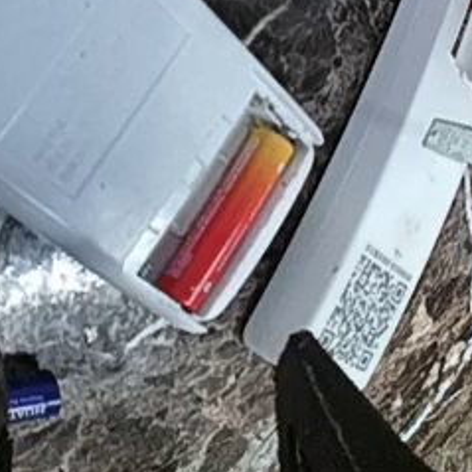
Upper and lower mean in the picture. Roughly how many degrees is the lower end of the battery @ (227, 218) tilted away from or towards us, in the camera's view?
Towards by 10 deg
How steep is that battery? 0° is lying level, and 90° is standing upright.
0 deg
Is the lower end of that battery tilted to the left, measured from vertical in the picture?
Yep
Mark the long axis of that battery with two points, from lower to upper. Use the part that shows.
(173, 301) and (280, 133)
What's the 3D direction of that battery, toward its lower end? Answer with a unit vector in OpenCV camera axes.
[-0.52, 0.84, -0.16]
